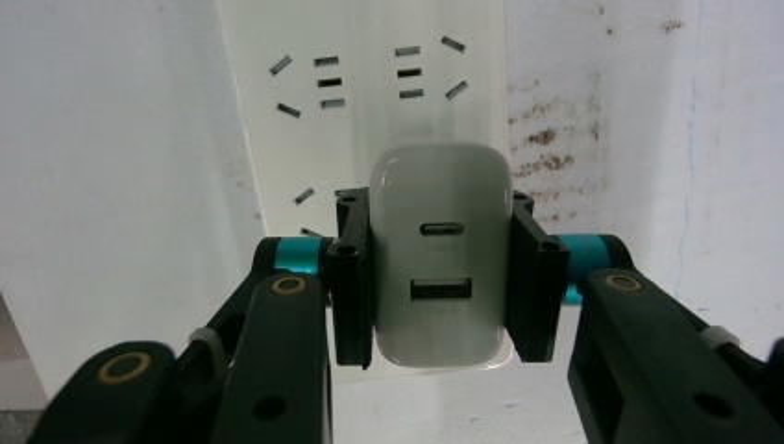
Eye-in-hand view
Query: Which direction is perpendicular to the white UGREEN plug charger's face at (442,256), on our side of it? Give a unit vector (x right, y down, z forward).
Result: (-0.01, 0.25, -0.97)
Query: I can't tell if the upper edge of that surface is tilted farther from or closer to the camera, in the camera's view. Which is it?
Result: Closer
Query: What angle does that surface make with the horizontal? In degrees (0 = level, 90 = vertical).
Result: 3 degrees
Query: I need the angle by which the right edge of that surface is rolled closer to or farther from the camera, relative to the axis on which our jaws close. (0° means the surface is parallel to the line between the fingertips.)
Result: Closer by 1 degree
